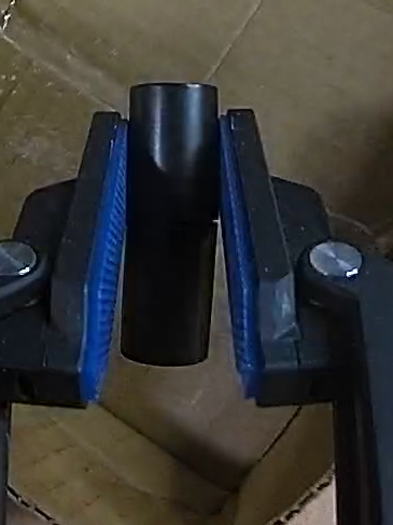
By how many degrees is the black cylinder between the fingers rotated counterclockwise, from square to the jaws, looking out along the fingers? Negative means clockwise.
-2

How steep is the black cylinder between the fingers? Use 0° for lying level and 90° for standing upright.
14°.

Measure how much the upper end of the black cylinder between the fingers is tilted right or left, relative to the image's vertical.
2° right.

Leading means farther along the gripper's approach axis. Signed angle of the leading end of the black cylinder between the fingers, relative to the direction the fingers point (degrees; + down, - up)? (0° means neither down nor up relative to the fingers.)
-60

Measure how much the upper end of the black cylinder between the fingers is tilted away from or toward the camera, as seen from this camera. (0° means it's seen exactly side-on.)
8° toward.

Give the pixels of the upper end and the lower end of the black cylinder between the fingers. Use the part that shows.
176,83 and 166,366

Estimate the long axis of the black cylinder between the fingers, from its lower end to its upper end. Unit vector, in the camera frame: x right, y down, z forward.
[0.03, -0.98, -0.18]

